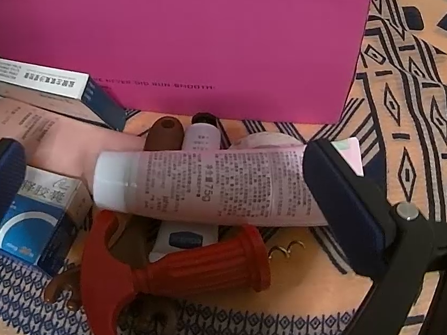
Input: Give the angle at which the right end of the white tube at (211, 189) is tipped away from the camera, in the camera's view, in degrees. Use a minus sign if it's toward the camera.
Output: 3
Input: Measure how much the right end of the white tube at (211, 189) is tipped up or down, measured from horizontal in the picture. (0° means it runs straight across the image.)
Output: 4° down.
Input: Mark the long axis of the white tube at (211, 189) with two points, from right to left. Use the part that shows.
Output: (328, 191) and (94, 175)
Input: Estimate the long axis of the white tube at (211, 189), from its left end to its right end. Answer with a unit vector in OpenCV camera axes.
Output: (0.99, 0.08, 0.08)
